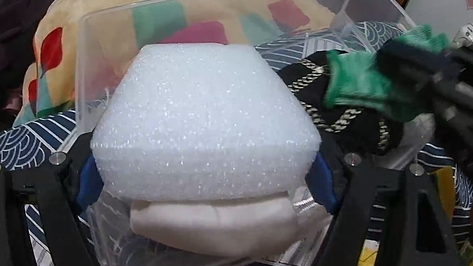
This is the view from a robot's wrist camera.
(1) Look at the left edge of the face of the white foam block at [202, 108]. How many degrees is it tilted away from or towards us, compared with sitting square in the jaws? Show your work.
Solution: Normal (right, down, forward): x=0.09, y=-0.73, z=-0.68
Line between the fingertips: x=0.99, y=-0.02, z=0.14
Result: towards by 1°
